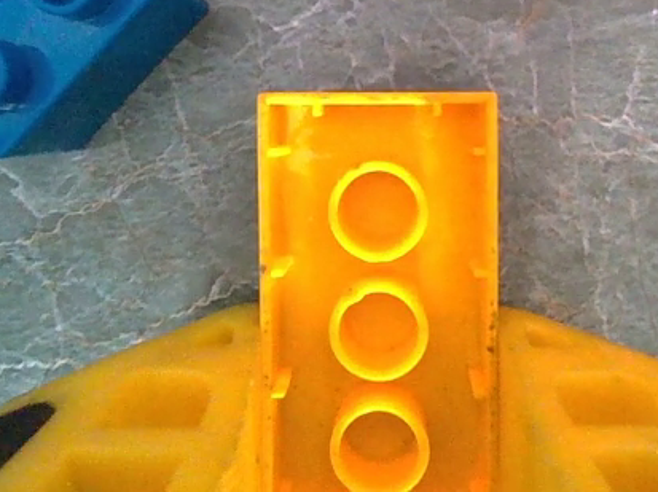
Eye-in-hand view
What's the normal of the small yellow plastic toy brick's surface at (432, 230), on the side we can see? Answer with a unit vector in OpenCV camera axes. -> x=-0.10, y=0.21, z=-0.97
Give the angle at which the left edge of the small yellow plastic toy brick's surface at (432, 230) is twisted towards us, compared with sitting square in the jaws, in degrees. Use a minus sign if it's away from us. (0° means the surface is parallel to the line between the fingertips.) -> -1
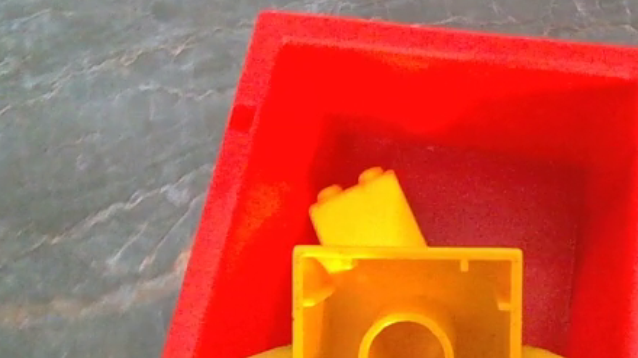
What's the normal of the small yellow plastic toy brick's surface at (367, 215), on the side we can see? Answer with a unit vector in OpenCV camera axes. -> x=-0.16, y=-0.27, z=-0.95
